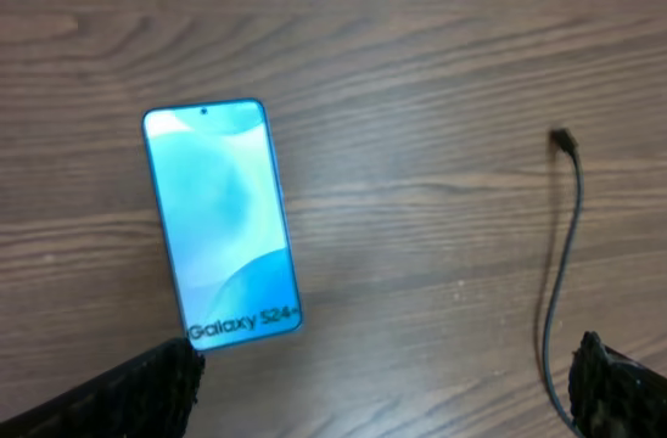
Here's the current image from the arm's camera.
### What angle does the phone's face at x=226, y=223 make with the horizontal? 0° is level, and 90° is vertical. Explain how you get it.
Normal (right, down, forward): x=0.09, y=0.03, z=-1.00
Up: x=0.09, y=0.03, z=-1.00
Result: 0°

